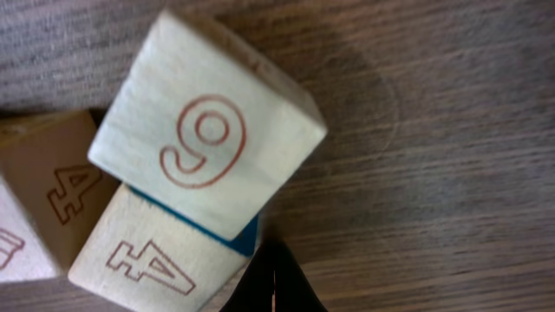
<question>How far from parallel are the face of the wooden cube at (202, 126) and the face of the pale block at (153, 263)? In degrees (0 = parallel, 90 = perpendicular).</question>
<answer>1°.</answer>
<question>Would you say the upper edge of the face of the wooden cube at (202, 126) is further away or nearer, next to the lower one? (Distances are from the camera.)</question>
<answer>Nearer.</answer>
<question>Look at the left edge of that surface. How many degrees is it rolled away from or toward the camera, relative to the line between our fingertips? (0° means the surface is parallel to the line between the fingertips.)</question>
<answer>Toward by 2°.</answer>
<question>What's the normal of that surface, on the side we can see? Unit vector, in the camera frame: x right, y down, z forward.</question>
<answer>x=0.03, y=0.40, z=-0.92</answer>
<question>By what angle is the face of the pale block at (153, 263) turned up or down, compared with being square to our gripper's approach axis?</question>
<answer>Up by 1°.</answer>
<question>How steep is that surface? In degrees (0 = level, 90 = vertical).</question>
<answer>1°.</answer>
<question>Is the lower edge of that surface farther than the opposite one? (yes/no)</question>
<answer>Yes.</answer>
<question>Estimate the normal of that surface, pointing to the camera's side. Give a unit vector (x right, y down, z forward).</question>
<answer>x=0.01, y=0.40, z=-0.92</answer>
